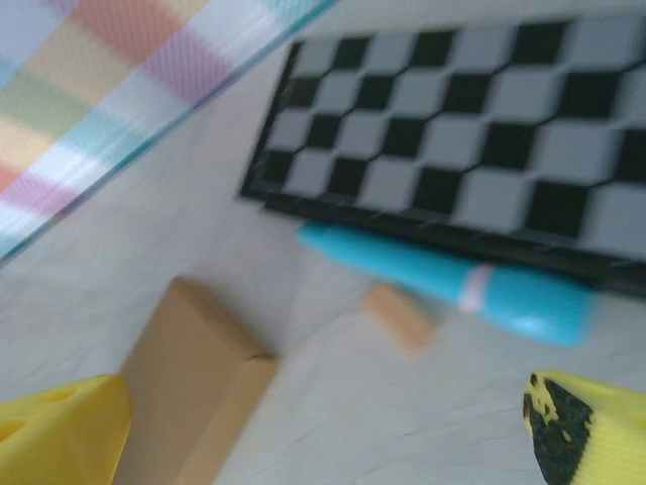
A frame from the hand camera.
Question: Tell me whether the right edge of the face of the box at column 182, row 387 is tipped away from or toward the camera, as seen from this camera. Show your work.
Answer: Normal (right, down, forward): [-0.49, -0.25, -0.84]
Result: toward

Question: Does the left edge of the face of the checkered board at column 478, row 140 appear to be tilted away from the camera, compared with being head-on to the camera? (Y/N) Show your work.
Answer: Normal (right, down, forward): [-0.49, -0.25, -0.84]
Result: Y

